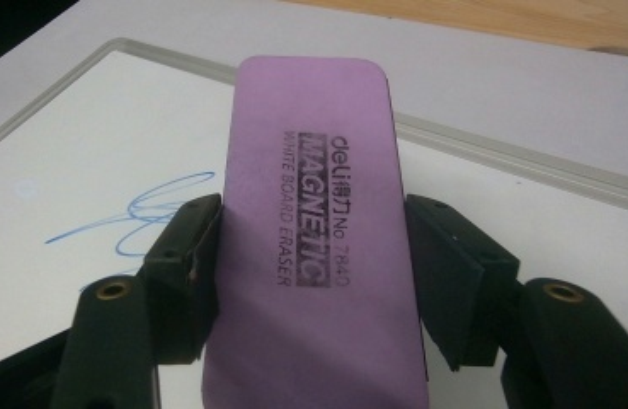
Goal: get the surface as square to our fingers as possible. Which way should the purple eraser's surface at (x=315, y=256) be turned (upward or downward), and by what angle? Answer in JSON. {"turn": "down", "degrees": 42}
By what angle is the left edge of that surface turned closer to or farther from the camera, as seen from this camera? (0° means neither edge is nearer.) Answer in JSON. {"direction": "closer", "degrees": 4}
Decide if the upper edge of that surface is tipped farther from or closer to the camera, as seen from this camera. farther
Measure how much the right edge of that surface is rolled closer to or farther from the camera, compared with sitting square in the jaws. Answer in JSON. {"direction": "closer", "degrees": 2}
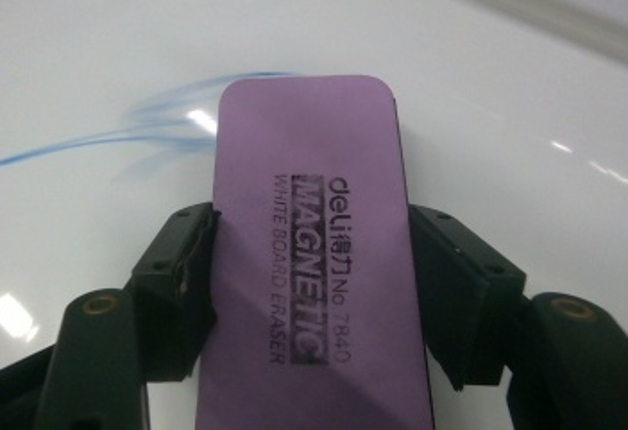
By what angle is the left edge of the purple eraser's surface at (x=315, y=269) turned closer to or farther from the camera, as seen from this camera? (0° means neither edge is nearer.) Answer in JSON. {"direction": "closer", "degrees": 2}
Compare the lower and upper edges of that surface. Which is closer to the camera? lower
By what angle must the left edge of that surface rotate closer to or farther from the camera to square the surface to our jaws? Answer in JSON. {"turn": "closer", "degrees": 5}
